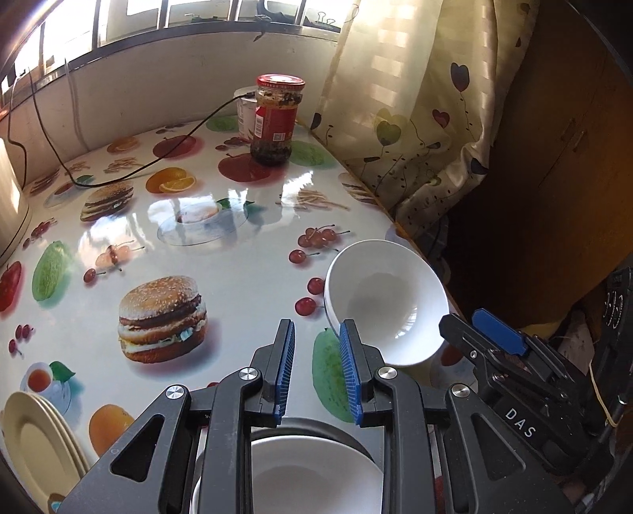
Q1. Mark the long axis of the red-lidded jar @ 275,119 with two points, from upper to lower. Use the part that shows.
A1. 282,74 and 269,165

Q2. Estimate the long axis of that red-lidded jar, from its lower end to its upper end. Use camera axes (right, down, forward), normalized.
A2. [0.20, -0.62, -0.76]

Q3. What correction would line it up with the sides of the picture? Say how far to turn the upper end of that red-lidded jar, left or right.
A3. Turn it left by 8°

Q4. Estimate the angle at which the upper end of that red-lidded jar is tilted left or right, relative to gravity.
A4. 0°

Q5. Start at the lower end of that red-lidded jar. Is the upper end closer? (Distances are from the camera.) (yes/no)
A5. Yes

